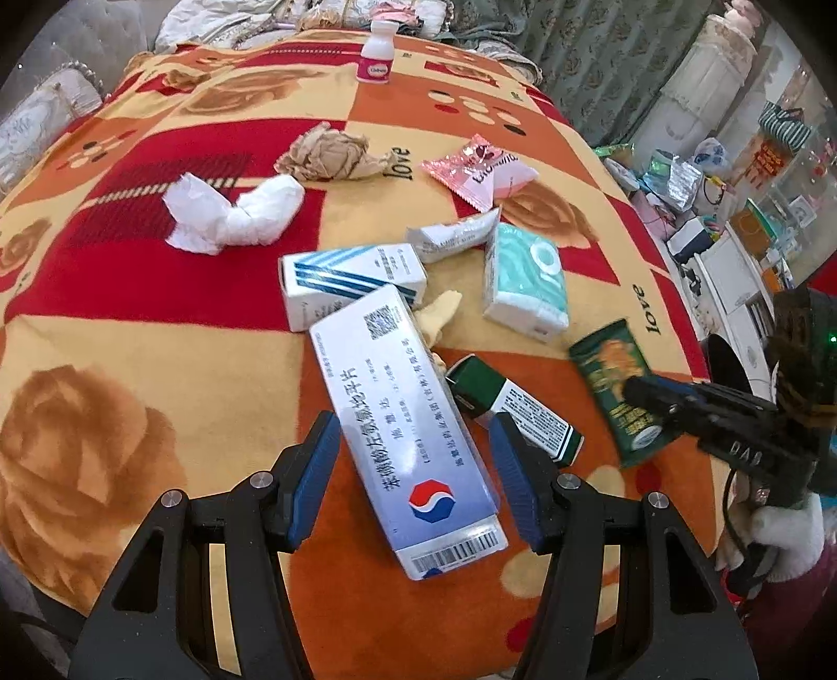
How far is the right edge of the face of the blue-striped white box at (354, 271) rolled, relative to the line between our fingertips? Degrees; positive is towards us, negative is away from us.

-13

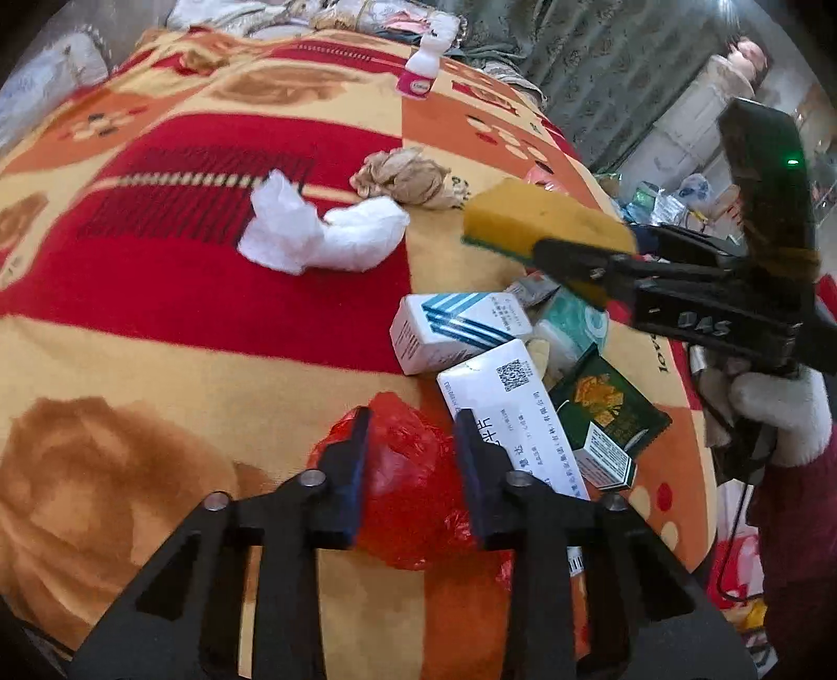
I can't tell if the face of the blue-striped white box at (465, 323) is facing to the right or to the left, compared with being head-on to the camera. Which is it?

To the right

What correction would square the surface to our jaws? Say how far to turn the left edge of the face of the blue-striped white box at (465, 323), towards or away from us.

Turn it 20 deg away from us

